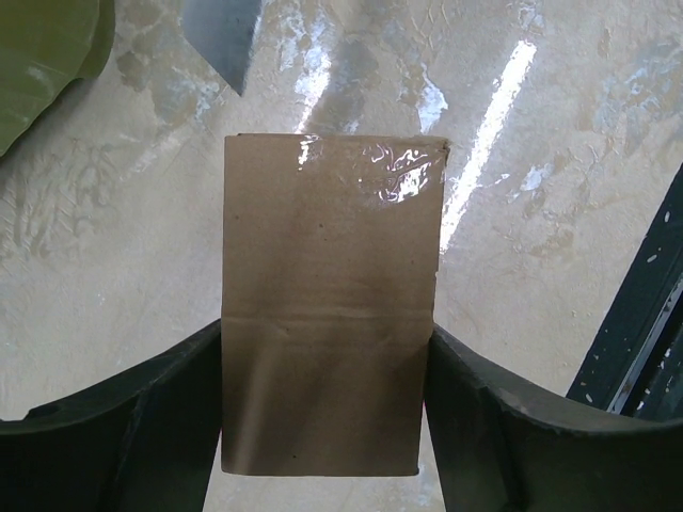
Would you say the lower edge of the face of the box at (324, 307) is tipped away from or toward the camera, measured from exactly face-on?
away from the camera
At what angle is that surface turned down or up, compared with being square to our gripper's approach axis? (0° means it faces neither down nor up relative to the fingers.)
up by 41 degrees
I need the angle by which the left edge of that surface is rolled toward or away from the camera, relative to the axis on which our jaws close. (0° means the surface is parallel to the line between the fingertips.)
toward the camera by 3 degrees
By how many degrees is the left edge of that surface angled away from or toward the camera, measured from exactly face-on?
toward the camera by 1 degree
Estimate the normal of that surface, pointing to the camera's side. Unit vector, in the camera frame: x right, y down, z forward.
(0.05, 0.11, -0.99)
